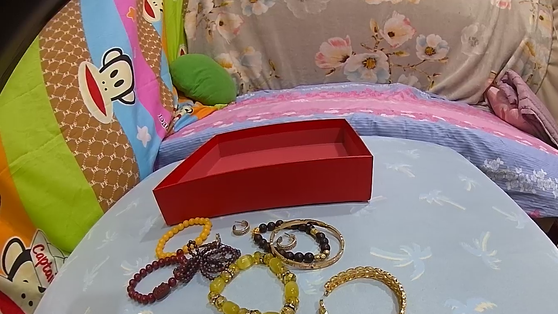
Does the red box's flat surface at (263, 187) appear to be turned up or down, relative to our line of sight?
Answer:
Down.
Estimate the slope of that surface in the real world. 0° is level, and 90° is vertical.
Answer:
88°.
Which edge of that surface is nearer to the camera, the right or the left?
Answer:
The right edge.
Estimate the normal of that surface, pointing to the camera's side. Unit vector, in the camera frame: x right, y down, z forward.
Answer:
x=-0.09, y=0.36, z=-0.93
